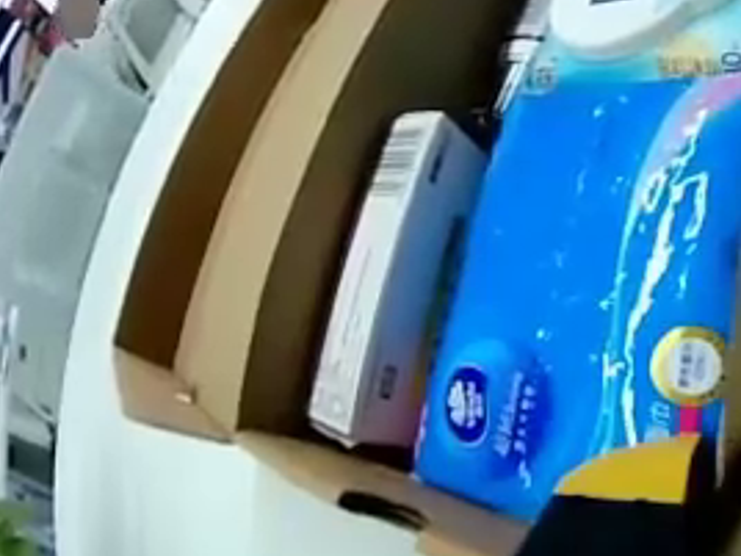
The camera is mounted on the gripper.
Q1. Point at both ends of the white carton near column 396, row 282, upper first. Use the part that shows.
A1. column 447, row 117 and column 362, row 450

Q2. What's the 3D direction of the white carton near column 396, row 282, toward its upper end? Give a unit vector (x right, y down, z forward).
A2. x=0.29, y=-0.94, z=0.17

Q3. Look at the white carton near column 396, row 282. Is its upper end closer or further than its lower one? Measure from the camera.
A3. Further

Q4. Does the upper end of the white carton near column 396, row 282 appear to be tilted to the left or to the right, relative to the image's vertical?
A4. To the right

